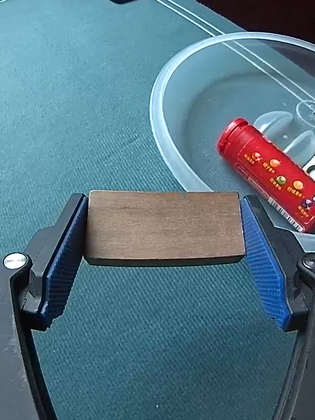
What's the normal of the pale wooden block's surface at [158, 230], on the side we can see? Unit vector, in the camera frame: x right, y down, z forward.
[0.06, -0.34, -0.94]

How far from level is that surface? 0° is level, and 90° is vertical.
7 degrees

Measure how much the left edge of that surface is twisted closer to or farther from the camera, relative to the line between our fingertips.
closer by 3 degrees

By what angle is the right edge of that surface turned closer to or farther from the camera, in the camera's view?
farther by 3 degrees

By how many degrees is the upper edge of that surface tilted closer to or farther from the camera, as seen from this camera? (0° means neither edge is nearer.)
farther by 16 degrees

